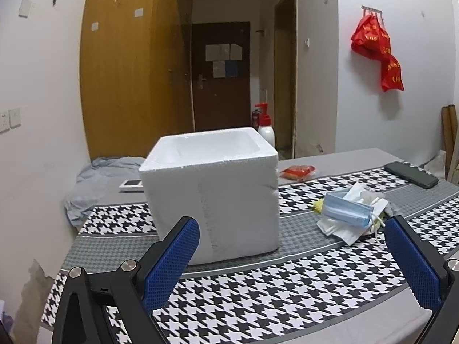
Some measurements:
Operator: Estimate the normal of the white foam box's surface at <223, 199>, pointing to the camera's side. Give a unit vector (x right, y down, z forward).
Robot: x=0.14, y=0.37, z=-0.92
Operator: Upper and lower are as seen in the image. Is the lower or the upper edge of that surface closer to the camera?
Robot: upper
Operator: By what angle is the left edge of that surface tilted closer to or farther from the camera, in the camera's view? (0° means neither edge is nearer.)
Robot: 8° closer
